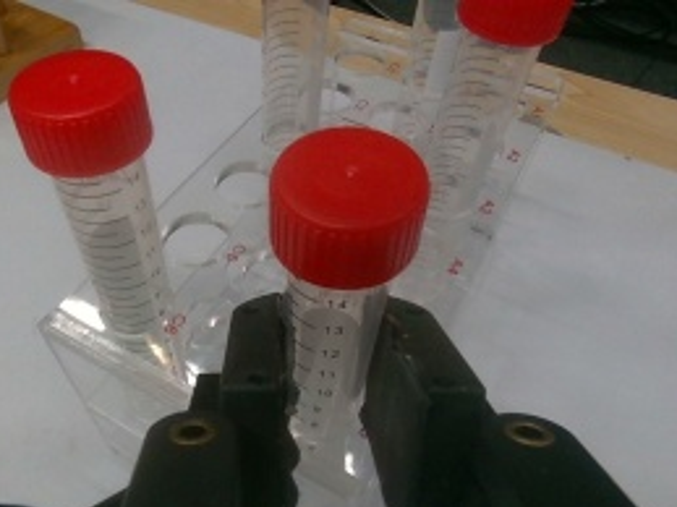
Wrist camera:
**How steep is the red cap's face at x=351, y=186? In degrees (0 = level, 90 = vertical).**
1 deg

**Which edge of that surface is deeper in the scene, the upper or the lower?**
the upper edge

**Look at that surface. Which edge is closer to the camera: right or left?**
the left edge

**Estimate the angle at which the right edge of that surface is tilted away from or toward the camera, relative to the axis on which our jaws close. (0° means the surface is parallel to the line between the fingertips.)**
0 deg

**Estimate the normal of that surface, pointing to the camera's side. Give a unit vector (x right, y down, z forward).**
x=0.10, y=-0.67, z=-0.74

